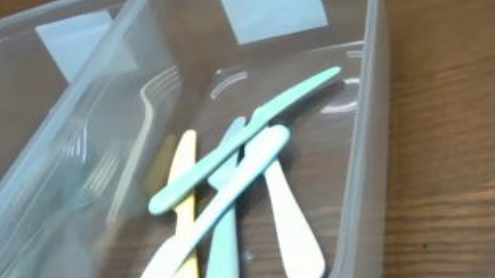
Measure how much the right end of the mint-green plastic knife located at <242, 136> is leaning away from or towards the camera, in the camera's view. 16 degrees away
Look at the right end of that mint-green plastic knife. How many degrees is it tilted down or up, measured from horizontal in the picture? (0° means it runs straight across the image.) 39 degrees up
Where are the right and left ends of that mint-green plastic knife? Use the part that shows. <334, 61> and <150, 211>
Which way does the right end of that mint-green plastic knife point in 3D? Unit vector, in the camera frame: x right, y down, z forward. (0.74, -0.61, 0.27)
